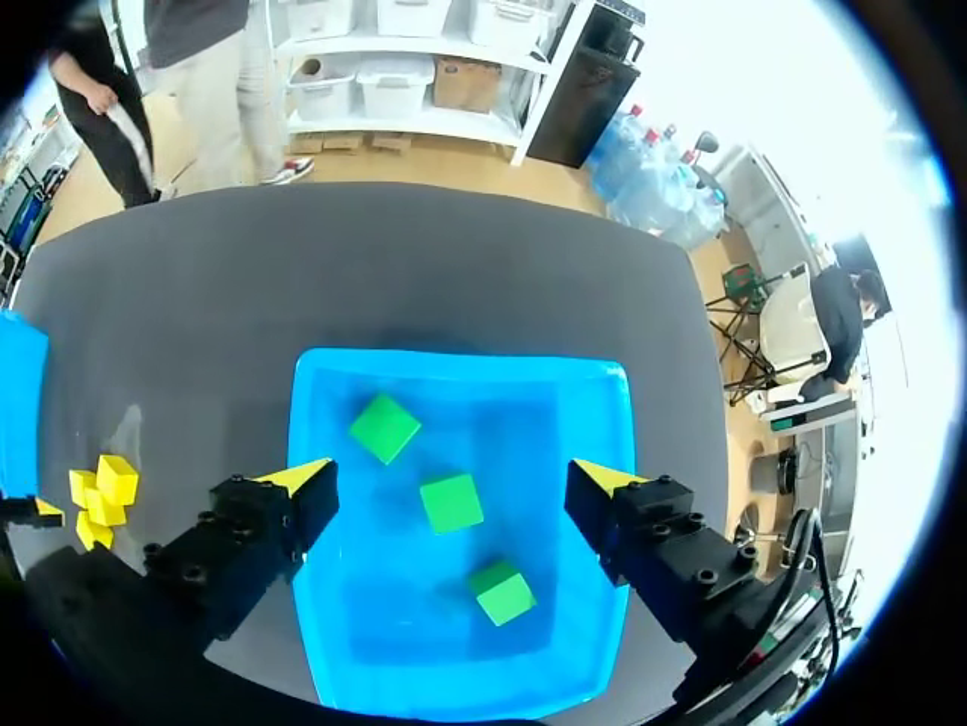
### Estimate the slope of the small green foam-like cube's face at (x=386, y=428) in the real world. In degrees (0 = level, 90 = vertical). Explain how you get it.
Normal (right, down, forward): (0.17, -0.26, -0.95)
Up: (0.24, -0.27, -0.93)
Result: 4 degrees

